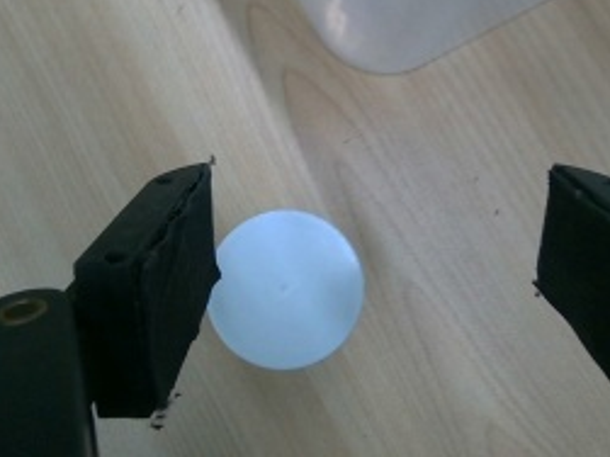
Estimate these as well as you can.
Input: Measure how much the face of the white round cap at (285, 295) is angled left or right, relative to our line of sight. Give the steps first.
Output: Normal (right, down, forward): [-0.08, -0.07, -0.99]
Result: left by 6 deg
